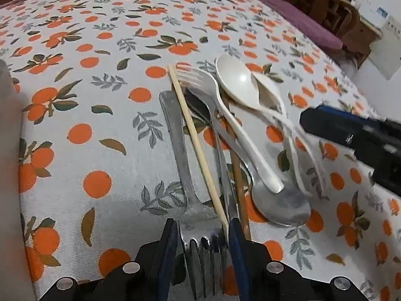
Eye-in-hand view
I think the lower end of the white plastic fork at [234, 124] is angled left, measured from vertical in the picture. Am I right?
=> Nope
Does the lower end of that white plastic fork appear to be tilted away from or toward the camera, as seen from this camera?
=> Toward the camera
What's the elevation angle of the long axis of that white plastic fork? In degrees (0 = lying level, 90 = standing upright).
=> 2°
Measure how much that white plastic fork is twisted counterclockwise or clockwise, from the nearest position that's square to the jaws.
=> Counterclockwise by 32°
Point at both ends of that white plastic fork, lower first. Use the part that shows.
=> [277, 192] and [188, 59]
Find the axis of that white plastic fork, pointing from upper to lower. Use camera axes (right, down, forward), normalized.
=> x=0.41, y=0.78, z=-0.47
